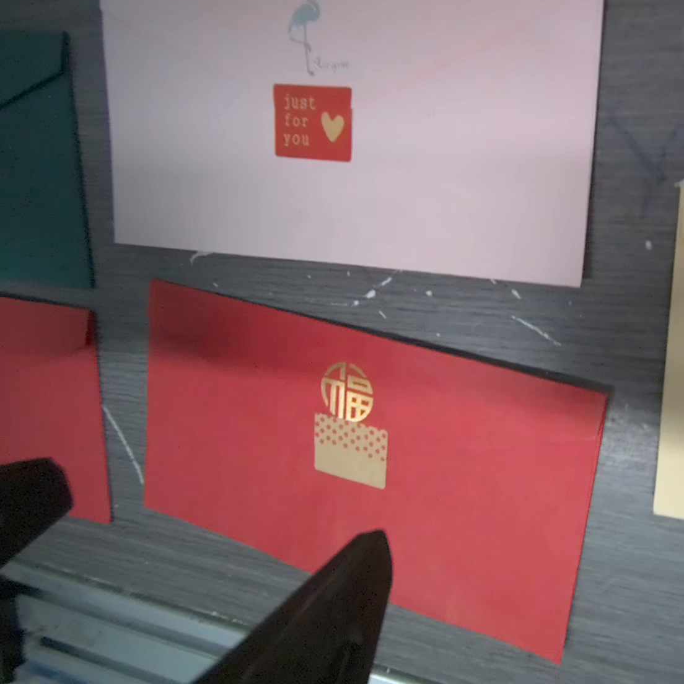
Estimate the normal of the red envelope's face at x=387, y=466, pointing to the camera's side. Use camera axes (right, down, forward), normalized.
(-0.67, 0.20, -0.72)
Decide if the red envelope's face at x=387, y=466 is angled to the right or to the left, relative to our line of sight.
left
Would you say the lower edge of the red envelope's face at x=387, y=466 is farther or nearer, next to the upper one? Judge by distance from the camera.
farther
